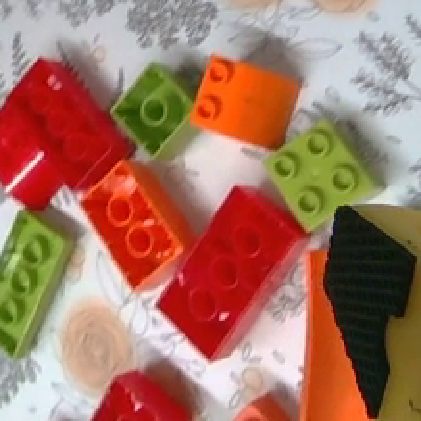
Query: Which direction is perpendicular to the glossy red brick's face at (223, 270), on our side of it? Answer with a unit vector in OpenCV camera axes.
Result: (-0.40, 0.03, -0.92)
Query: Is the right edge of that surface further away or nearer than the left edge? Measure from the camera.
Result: Nearer.
